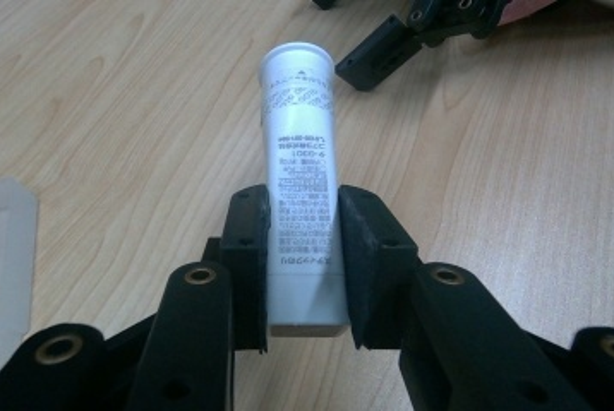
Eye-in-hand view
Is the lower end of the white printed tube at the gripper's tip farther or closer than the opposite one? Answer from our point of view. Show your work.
Ends: lower (309, 336); upper (297, 42)
Axis, upper to lower (right, down, forward): x=0.04, y=0.93, z=-0.37
Result: Closer

